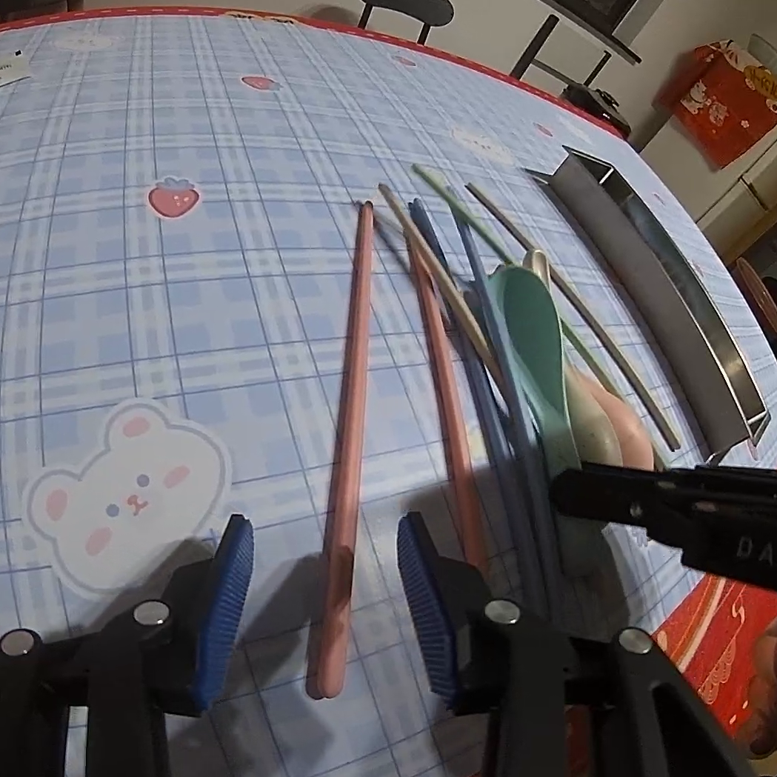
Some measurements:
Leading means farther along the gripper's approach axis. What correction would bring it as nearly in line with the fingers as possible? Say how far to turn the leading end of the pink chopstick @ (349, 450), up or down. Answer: Turn it down by 47 degrees.
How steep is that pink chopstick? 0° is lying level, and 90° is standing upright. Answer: 0 degrees.
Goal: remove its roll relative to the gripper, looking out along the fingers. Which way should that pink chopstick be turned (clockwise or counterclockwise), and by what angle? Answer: Turn it counterclockwise by 7 degrees.
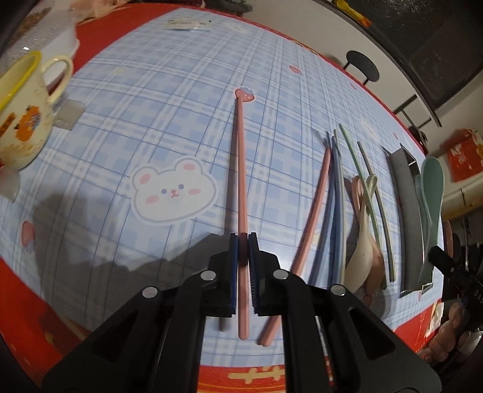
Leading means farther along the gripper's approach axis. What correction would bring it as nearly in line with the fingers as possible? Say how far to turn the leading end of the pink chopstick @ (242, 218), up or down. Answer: Turn it down by 48 degrees.
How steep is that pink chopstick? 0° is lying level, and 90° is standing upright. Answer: 6 degrees.
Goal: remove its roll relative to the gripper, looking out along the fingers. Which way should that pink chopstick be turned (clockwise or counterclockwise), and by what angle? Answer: Turn it clockwise by 1 degree.
